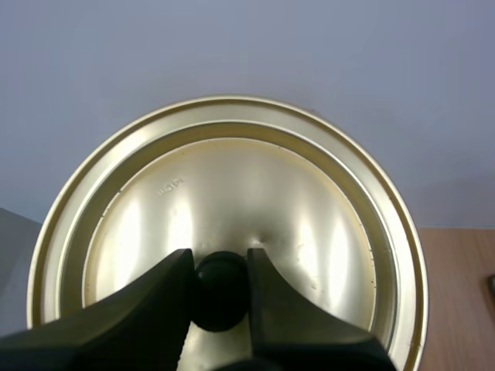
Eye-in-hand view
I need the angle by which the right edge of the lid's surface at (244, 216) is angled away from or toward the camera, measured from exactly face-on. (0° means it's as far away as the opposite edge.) 3 degrees toward the camera
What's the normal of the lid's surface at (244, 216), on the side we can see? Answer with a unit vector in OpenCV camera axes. (-0.04, -0.18, -0.98)
